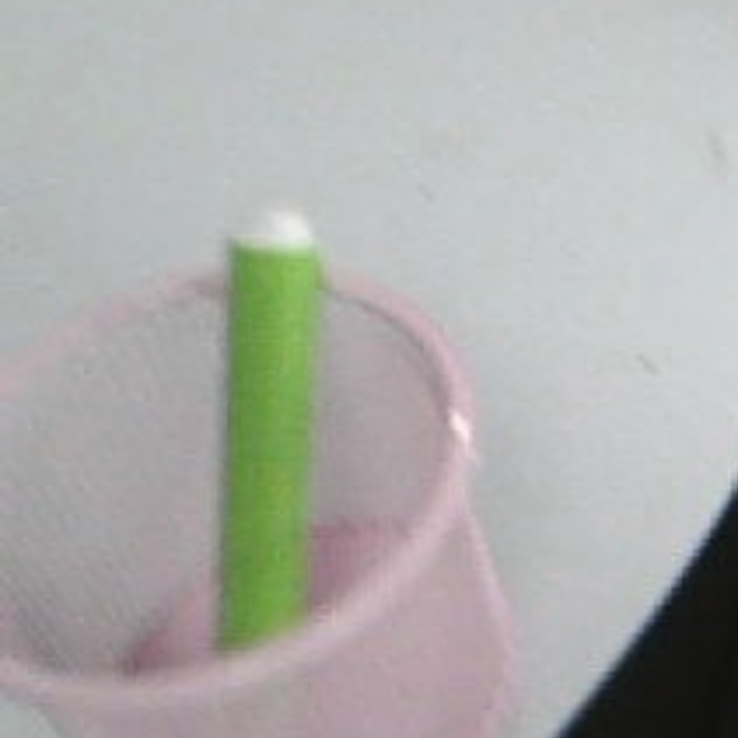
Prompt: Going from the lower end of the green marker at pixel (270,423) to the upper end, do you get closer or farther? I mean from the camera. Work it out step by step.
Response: Ends: upper (277,211); lower (263,644)
Axis, lower to upper (right, down, forward): (0.01, -0.85, -0.52)
Result: closer

